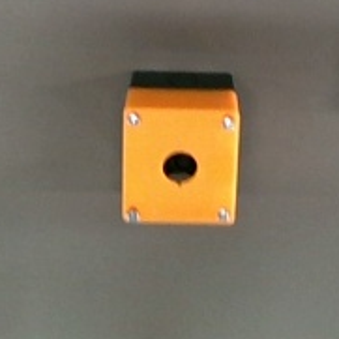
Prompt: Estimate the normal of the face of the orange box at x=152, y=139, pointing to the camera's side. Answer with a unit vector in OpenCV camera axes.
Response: x=-0.02, y=0.48, z=-0.88

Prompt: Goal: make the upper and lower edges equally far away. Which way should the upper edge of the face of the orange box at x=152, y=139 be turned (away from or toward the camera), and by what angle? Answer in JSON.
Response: {"turn": "away", "degrees": 27}

